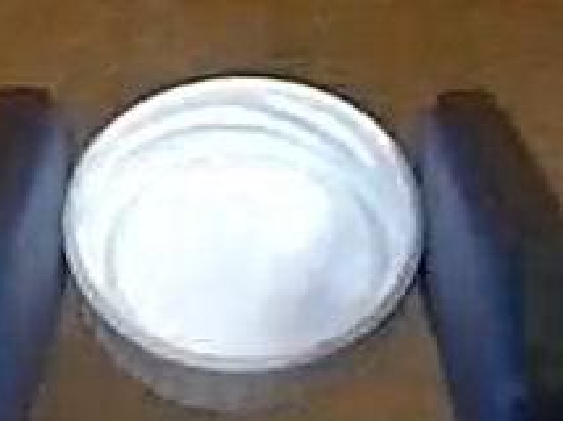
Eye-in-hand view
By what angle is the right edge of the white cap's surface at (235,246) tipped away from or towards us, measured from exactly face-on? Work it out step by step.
Normal (right, down, forward): (0.02, -0.24, -0.97)
Result: 0 deg.
